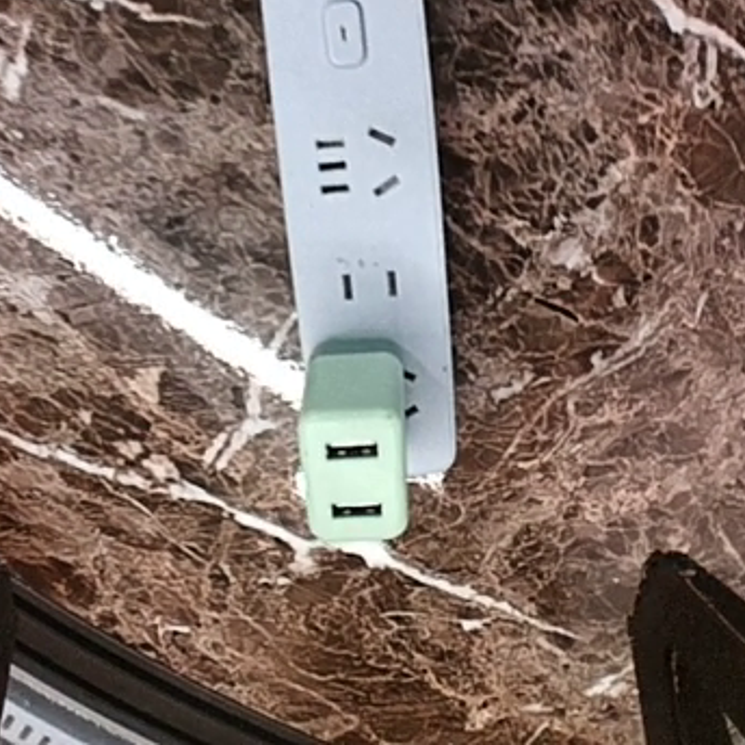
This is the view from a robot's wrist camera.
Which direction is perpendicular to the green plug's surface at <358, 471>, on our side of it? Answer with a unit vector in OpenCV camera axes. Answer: x=-0.02, y=0.43, z=-0.90
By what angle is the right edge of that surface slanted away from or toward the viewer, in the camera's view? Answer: Toward the viewer by 3°
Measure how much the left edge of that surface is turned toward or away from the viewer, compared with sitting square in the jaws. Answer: Away from the viewer by 4°
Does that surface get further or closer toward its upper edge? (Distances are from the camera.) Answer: Closer
